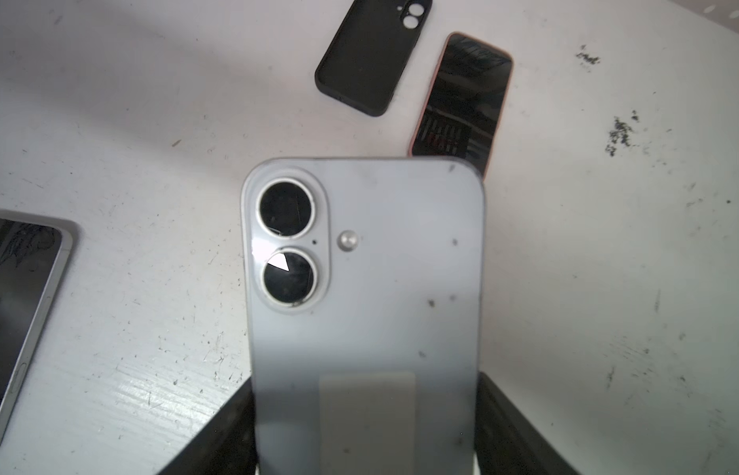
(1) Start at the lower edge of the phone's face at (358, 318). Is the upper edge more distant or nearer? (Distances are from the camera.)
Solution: nearer
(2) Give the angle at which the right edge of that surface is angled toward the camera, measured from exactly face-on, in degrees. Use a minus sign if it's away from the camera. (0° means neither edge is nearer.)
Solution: -3
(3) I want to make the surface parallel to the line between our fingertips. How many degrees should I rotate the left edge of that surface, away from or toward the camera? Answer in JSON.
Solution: {"turn": "away", "degrees": 4}
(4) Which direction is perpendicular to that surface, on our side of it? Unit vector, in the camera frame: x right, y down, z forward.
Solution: x=0.09, y=0.12, z=-0.99
